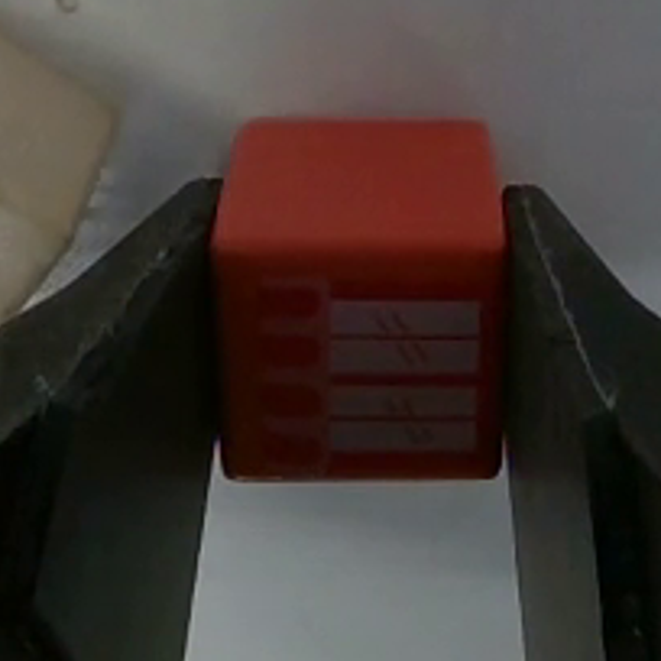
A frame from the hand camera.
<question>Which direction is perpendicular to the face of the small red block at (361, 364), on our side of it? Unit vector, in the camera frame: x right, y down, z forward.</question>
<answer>x=-0.03, y=0.49, z=-0.87</answer>
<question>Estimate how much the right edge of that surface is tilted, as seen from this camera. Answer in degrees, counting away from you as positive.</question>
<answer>-1</answer>
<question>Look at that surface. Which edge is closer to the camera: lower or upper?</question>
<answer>Upper</answer>
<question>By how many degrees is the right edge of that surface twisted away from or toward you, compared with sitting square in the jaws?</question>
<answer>2° away</answer>
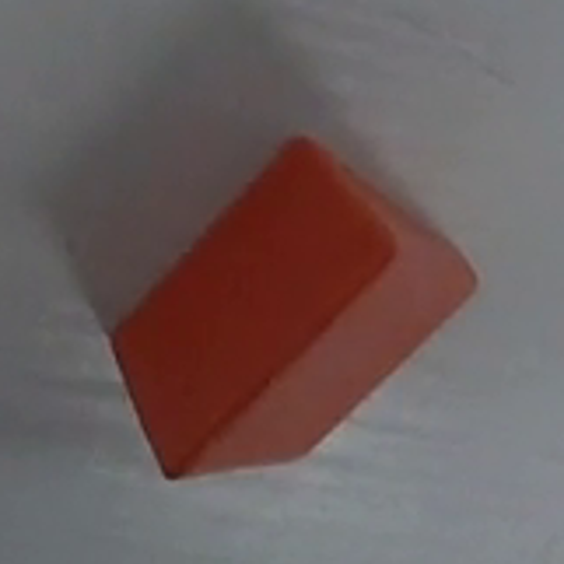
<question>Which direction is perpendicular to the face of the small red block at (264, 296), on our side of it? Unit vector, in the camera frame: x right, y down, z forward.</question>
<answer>x=-0.66, y=-0.51, z=-0.55</answer>
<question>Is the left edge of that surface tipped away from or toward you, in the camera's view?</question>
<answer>Away</answer>
